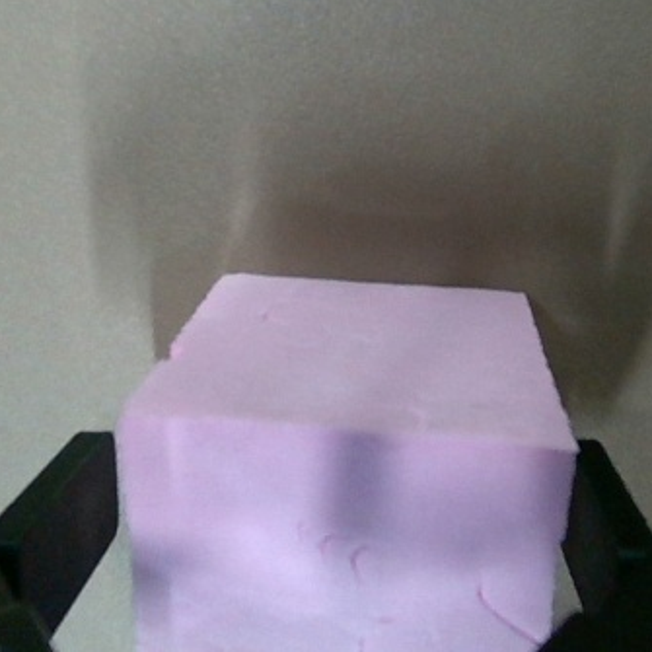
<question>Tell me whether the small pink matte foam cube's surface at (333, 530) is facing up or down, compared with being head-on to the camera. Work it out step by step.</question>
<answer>Normal (right, down, forward): (-0.13, 0.39, -0.91)
Result: Down</answer>
